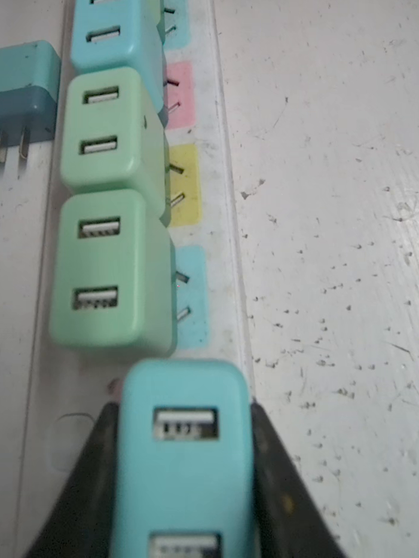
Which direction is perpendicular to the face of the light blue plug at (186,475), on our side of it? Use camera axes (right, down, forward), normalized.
x=0.03, y=-0.22, z=-0.97

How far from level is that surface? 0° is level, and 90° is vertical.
9°

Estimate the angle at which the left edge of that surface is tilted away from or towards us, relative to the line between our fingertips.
2° away from us

